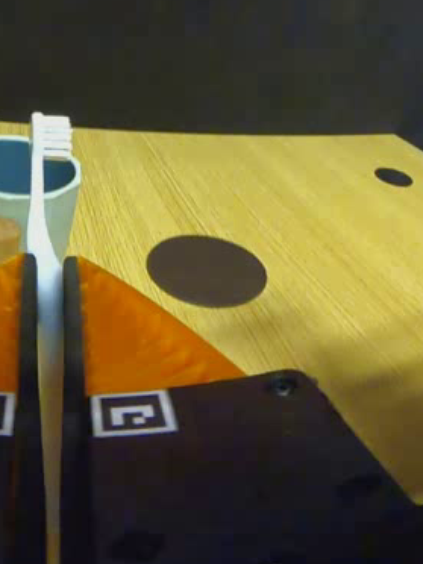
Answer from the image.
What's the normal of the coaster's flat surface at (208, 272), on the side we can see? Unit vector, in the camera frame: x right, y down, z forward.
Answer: x=0.30, y=-0.69, z=-0.66
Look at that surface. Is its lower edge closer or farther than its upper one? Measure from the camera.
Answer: closer
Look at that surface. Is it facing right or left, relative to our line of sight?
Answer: right
